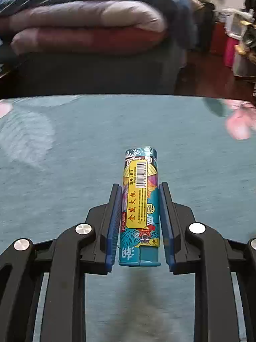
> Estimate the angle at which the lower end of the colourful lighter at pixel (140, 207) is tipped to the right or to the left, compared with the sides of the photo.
0°
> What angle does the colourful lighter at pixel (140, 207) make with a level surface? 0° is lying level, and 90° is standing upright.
5°
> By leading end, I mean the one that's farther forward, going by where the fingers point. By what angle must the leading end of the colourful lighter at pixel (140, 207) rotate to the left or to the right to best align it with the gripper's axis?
Turn it 1° left
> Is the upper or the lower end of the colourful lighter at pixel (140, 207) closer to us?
Lower
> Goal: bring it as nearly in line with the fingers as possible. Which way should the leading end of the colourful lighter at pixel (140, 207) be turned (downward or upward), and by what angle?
Turn it 30° down
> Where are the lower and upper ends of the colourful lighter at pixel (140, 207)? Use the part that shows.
(140, 267) and (140, 146)
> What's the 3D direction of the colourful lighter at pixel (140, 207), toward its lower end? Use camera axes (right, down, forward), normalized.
[-0.04, 0.82, -0.58]
